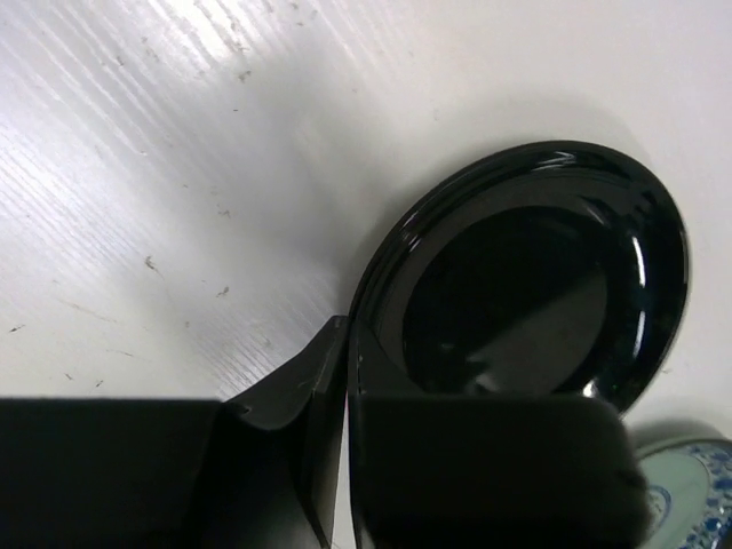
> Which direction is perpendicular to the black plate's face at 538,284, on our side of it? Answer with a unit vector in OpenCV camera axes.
x=0.21, y=0.37, z=-0.91
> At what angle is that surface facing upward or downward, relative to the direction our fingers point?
Upward by 28°.
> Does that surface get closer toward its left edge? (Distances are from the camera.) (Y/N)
Y
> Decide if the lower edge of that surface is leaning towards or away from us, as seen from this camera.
Away from us.
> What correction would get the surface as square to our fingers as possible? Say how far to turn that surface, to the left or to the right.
Turn it to the left by 14°.
